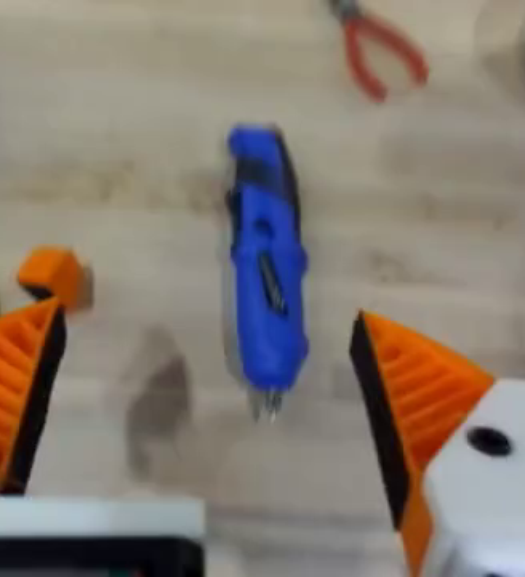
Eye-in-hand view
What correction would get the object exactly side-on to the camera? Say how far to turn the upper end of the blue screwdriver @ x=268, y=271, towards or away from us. turn it 21 degrees towards us
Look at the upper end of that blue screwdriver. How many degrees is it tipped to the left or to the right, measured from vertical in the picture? 3 degrees left
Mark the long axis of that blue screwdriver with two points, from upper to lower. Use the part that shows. x=261, y=124 and x=275, y=419
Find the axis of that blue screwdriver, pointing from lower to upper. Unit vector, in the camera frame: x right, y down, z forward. [-0.04, -0.95, 0.32]
